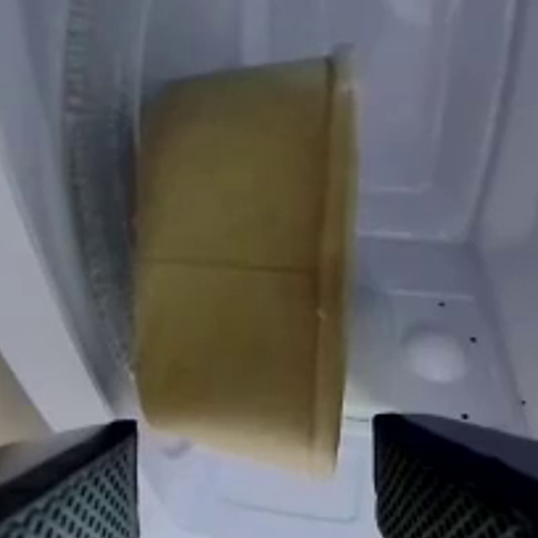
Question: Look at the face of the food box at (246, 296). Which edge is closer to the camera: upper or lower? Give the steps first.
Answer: Normal (right, down, forward): (-0.25, 0.08, -0.97)
Result: The upper edge

